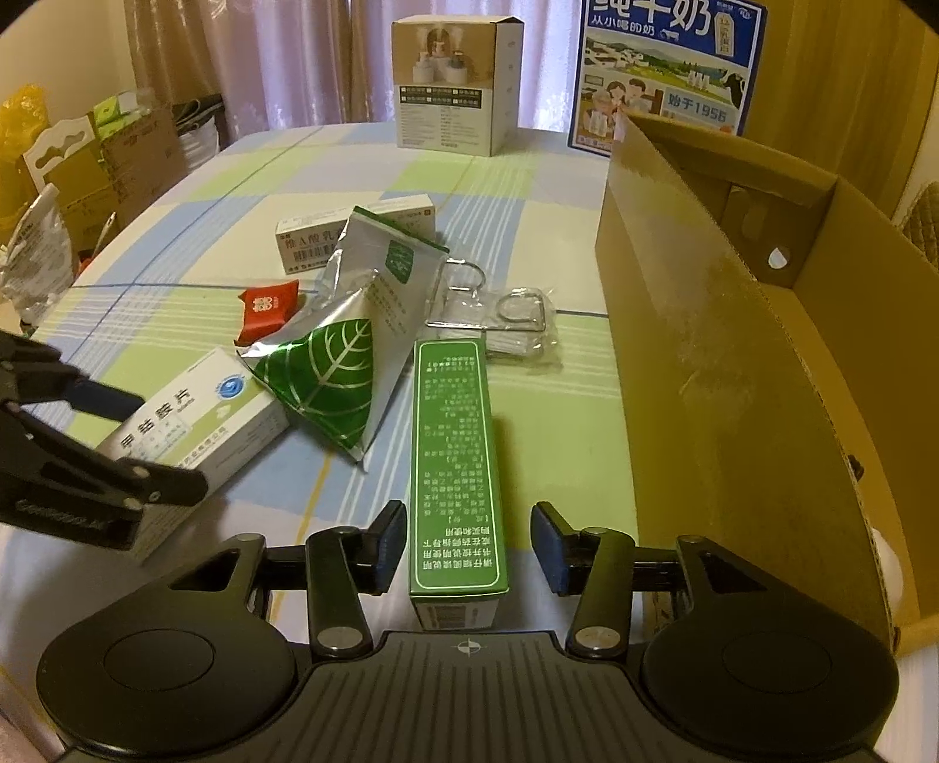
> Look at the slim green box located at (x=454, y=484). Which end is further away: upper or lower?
The upper end
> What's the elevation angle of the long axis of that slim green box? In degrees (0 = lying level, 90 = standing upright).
8°
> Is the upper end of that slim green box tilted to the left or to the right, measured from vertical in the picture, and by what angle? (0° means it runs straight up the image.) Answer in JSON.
{"direction": "left", "degrees": 3}
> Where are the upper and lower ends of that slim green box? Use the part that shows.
(x=446, y=339) and (x=464, y=629)
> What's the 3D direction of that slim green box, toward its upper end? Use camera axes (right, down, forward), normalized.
(-0.07, -0.64, 0.76)
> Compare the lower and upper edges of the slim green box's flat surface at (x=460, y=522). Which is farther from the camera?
The upper edge
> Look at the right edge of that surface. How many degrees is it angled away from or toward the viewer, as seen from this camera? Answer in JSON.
{"direction": "toward", "degrees": 2}
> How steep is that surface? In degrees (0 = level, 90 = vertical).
3°
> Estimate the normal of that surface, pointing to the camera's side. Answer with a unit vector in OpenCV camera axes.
(-0.01, -0.70, -0.71)
